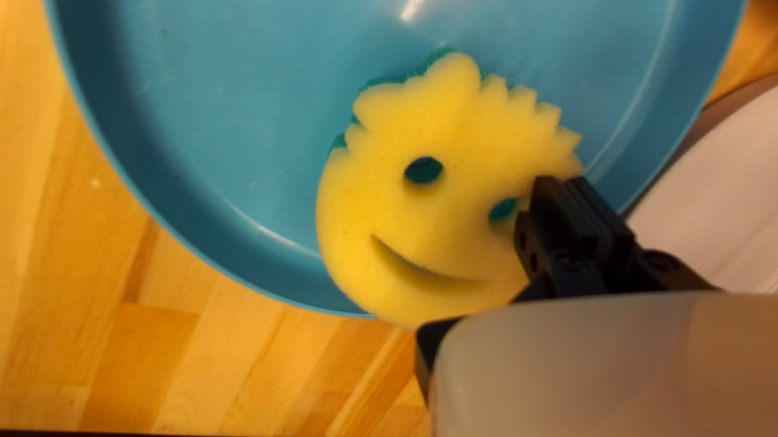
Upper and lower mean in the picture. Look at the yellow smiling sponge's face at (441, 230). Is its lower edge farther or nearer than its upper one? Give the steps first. Normal (right, down, forward): [0.06, 0.40, -0.92]
Result: farther
